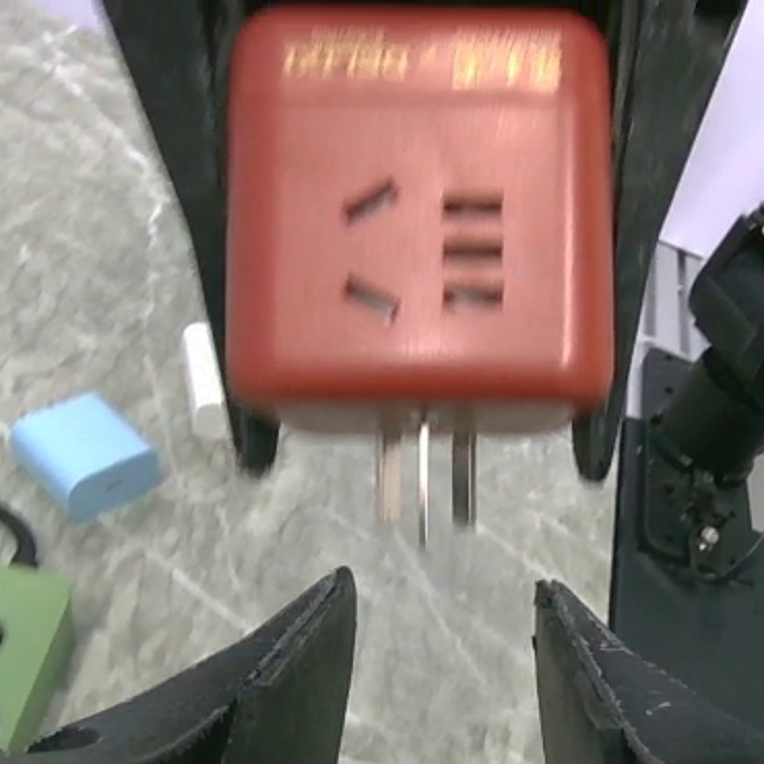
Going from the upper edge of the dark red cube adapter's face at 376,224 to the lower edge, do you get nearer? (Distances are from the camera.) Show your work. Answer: Normal (right, down, forward): (-0.07, -0.11, -0.99)
Result: Yes.
